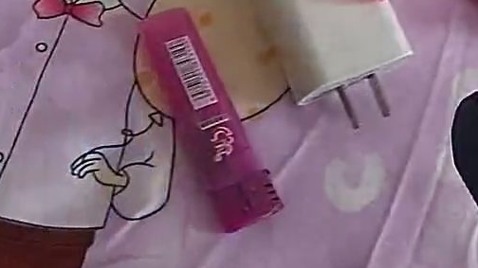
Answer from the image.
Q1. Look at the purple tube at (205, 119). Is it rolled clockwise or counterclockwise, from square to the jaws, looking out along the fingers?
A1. Counterclockwise

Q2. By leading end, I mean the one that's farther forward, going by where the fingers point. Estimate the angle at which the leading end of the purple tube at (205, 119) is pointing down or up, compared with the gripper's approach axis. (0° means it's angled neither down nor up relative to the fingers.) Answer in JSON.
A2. {"direction": "up", "degrees": 42}

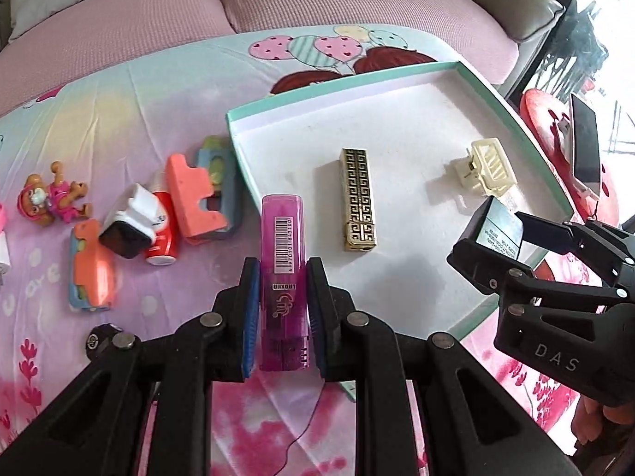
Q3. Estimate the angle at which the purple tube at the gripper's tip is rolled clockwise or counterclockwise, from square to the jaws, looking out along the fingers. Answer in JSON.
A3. {"direction": "none", "degrees": 0}

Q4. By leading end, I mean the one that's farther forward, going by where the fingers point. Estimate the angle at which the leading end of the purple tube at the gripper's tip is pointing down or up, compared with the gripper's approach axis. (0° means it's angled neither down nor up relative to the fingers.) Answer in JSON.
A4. {"direction": "up", "degrees": 54}

